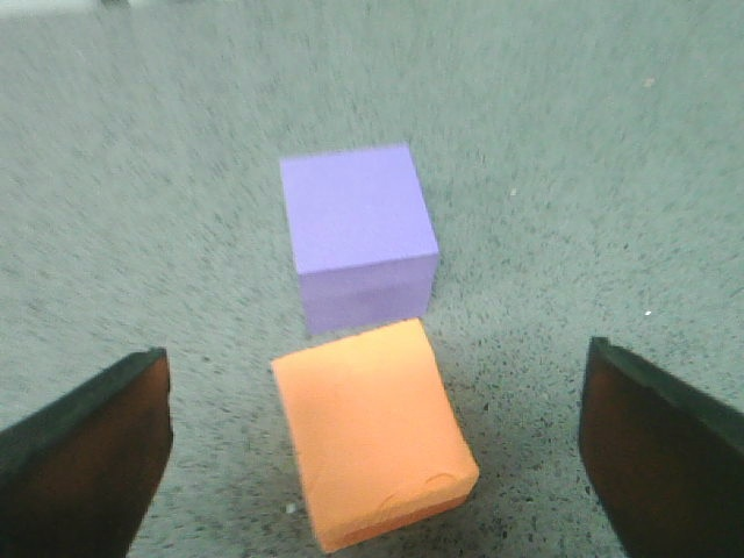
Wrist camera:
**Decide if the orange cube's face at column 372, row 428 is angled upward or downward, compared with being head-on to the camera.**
Up.

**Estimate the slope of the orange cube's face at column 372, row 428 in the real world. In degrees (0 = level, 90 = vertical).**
1 deg.

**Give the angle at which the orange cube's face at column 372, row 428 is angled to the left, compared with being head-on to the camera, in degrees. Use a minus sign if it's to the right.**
0

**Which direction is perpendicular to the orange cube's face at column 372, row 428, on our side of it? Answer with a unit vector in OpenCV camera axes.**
x=0.01, y=-0.49, z=-0.87

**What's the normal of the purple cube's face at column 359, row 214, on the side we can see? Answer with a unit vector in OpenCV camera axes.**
x=0.01, y=-0.47, z=-0.88

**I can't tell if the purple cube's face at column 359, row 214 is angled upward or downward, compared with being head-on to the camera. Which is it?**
Up.

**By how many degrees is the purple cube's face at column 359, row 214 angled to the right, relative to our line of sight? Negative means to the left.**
-1

